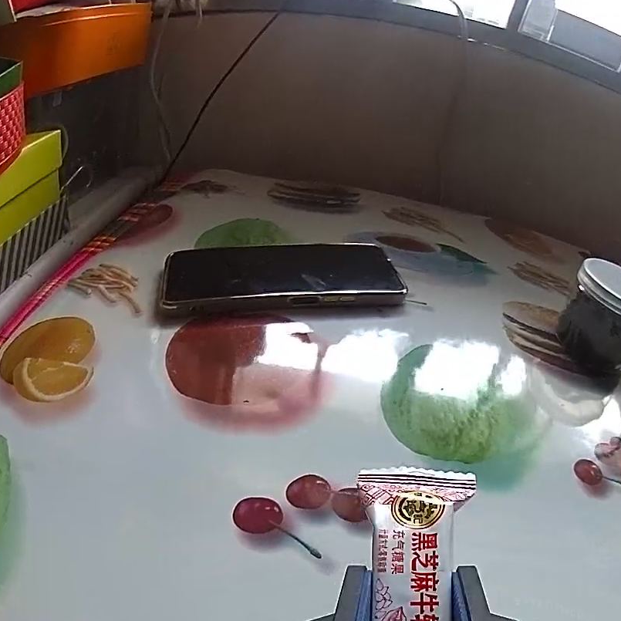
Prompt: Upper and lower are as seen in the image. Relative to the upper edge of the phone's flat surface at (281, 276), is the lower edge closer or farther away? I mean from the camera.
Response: closer

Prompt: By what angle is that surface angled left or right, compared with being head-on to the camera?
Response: 6 degrees right

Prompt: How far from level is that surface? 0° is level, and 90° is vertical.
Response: 1 degree

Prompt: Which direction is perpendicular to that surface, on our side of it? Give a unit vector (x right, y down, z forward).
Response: (0.09, -0.82, -0.57)

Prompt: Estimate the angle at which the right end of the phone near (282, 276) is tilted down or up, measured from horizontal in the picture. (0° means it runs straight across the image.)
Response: 2 degrees up

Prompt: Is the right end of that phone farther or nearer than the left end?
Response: farther

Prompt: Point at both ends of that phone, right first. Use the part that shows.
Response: (406, 275) and (158, 286)

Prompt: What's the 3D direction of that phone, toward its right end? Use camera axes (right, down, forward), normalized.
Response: (0.98, -0.03, 0.20)

